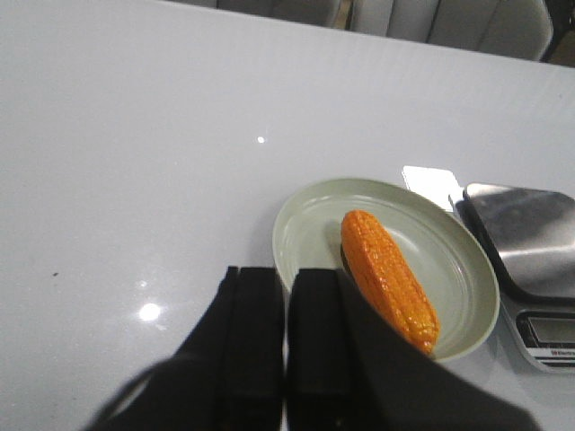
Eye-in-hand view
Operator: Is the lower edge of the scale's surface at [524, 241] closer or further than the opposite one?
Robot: closer
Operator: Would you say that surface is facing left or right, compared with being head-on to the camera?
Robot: right
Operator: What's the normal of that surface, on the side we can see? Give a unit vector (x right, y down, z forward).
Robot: (0.20, -0.68, -0.71)
